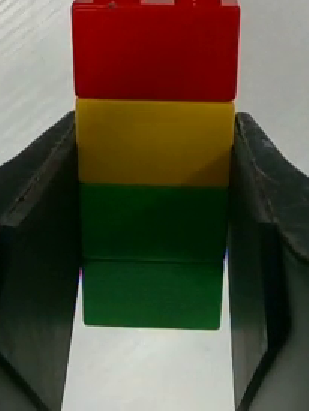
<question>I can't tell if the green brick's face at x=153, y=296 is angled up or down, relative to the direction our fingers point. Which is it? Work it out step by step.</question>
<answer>Normal (right, down, forward): [-0.04, 0.58, -0.81]
Fingers: [0.02, -0.90, 0.43]
Result: up</answer>
